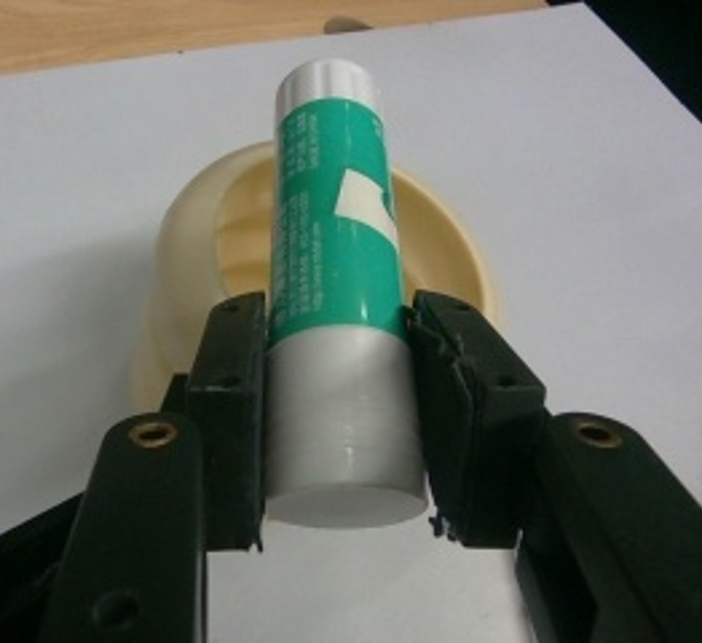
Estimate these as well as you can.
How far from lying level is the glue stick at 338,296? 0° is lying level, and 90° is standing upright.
2°.
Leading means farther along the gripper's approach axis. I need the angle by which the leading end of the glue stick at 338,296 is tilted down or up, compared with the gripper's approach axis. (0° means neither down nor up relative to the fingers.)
Up by 41°.
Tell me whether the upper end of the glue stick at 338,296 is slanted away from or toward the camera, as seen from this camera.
Away.
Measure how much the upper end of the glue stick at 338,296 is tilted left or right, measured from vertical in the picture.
0°.
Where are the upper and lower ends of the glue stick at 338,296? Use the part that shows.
336,59 and 338,526
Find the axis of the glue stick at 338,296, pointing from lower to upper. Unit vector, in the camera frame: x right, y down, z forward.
(-0.01, -0.85, 0.53)
